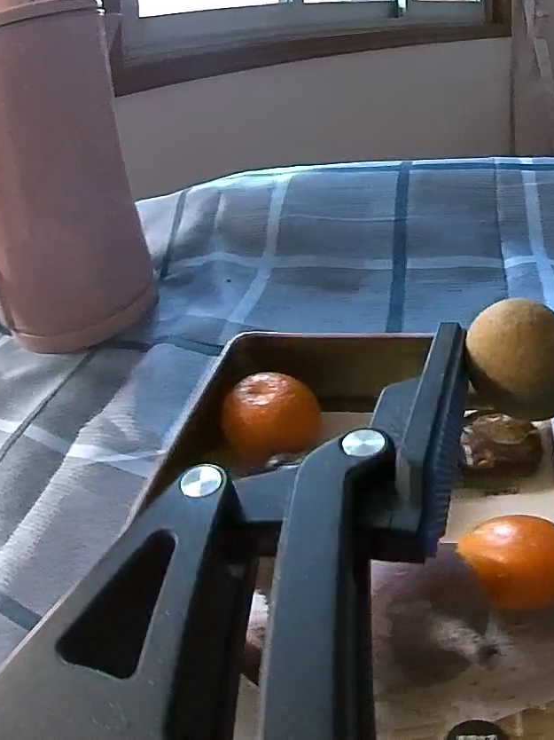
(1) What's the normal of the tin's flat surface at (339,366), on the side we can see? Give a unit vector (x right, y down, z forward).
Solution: x=-0.28, y=0.58, z=-0.76
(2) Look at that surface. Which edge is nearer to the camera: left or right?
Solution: The right edge.
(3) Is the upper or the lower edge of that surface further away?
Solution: The lower edge.
